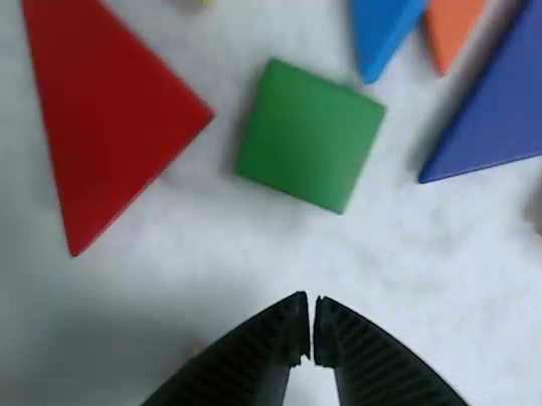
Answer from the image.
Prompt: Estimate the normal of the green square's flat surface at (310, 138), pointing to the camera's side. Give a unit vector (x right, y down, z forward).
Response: [-0.09, 0.30, -0.95]

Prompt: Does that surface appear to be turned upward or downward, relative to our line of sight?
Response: Down

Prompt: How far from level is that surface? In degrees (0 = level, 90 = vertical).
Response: 2 degrees

